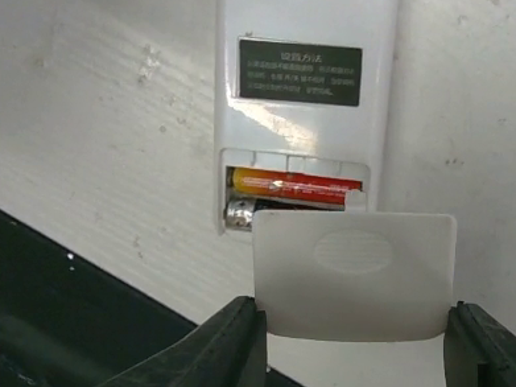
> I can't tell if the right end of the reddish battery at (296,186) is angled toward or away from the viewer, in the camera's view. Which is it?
toward
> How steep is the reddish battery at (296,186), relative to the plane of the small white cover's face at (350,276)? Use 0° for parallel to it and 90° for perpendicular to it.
6 deg
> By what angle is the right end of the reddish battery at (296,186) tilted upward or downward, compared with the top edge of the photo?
6 deg down
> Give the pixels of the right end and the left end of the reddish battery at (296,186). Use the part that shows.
(360,194) and (231,179)
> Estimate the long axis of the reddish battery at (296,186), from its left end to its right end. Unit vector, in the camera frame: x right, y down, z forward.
(0.96, 0.10, -0.25)
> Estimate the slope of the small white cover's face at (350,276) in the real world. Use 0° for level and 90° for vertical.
5 deg
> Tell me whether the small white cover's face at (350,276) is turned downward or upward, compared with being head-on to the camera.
down
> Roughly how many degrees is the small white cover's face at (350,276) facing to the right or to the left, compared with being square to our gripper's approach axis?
0 deg
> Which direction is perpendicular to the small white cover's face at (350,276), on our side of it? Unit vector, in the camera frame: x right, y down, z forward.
(-0.18, 0.23, -0.96)
